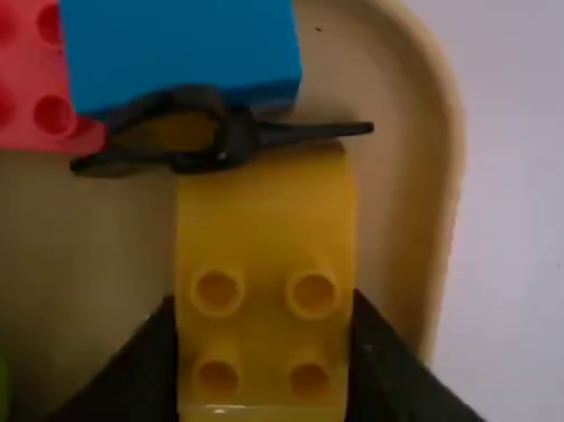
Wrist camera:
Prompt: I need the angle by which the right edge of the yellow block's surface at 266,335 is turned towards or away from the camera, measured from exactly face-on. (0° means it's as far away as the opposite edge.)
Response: 1 degree away

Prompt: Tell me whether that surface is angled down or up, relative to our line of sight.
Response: down

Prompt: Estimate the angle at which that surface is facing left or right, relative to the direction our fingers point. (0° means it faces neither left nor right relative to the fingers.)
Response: 0 degrees

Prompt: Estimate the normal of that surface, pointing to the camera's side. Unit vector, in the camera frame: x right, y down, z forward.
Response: (0.05, 0.17, -0.98)

